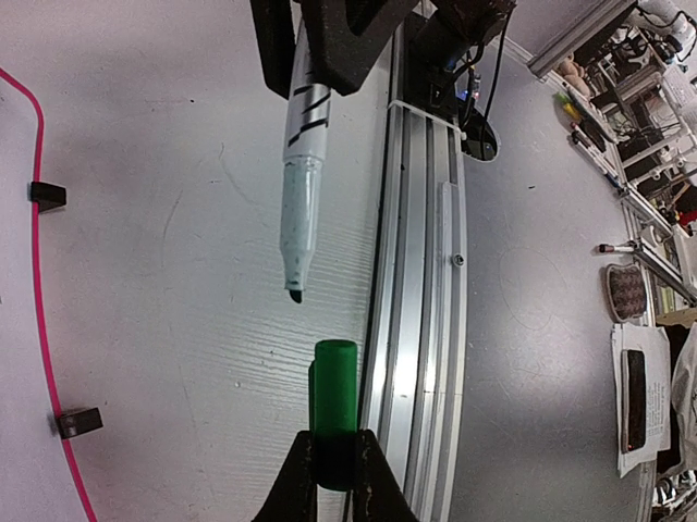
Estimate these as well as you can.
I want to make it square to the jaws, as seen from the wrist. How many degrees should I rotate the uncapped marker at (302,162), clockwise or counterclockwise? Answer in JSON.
{"turn": "CCW", "degrees": 2}
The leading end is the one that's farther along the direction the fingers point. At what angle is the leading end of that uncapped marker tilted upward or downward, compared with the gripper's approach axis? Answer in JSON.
{"direction": "up", "degrees": 63}
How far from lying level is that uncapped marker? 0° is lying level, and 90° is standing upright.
18 degrees
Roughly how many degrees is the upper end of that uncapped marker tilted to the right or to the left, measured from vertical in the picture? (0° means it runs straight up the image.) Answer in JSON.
{"direction": "right", "degrees": 3}
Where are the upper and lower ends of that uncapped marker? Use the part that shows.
(310,22) and (297,302)
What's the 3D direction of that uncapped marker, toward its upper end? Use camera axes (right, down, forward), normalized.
x=0.03, y=-1.00, z=0.00
